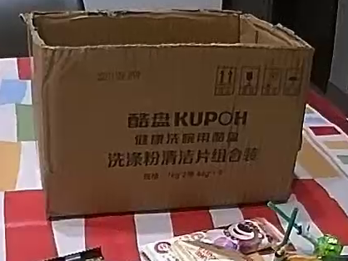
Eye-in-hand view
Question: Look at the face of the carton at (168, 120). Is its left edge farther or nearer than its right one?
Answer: nearer

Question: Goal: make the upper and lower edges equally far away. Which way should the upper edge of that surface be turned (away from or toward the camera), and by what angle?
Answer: turn it 25 degrees away from the camera

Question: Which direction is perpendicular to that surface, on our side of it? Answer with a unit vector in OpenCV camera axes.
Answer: [0.28, 0.42, -0.86]

